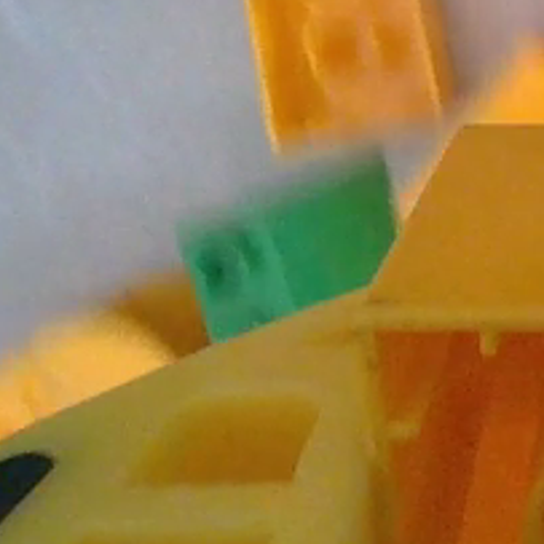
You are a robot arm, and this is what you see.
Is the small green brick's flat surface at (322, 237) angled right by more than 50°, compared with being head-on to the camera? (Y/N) N
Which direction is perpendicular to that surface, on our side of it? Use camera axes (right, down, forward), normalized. x=0.46, y=-0.08, z=-0.88
